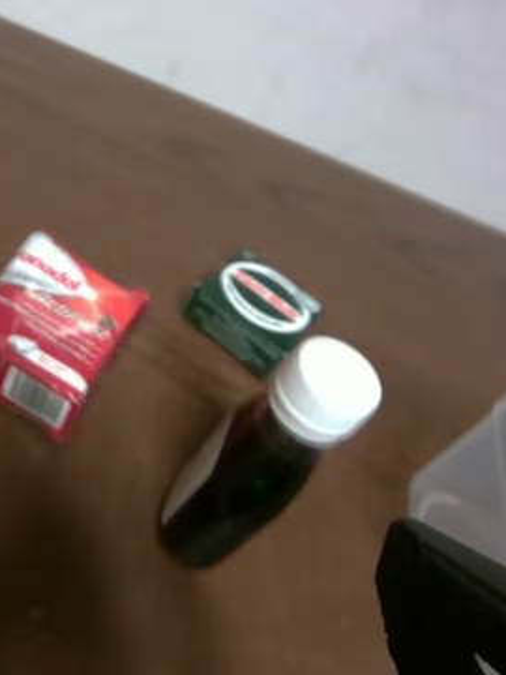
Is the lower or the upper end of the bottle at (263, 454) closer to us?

the upper end

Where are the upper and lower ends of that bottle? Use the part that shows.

(358, 351) and (171, 554)

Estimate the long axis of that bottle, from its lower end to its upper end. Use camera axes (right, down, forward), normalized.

(0.51, -0.70, -0.50)

